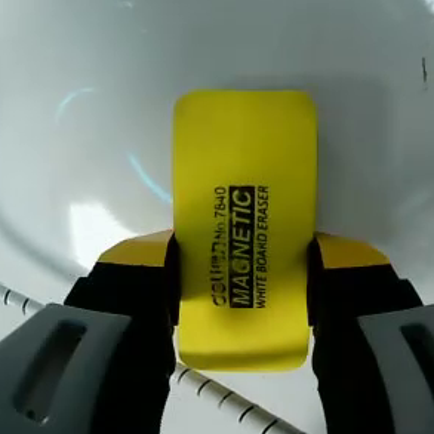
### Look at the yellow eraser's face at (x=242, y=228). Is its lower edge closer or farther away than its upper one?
Farther away

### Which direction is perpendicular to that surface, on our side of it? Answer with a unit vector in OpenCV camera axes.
(-0.08, 0.18, -0.98)

